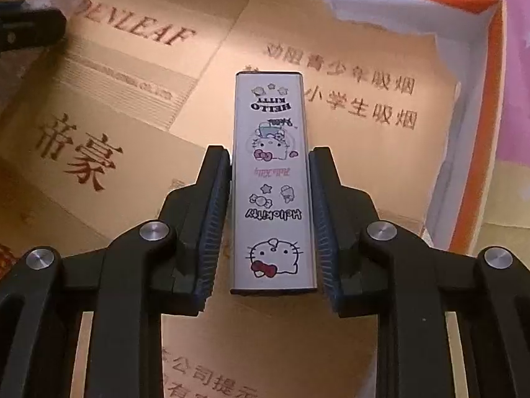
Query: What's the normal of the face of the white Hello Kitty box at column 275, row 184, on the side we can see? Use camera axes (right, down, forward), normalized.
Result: (-0.10, -0.21, -0.97)
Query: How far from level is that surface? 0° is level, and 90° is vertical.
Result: 1°.
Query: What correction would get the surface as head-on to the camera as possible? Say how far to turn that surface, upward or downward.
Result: Turn it 15° downward.
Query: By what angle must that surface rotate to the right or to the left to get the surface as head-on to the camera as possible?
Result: Turn it 5° to the right.
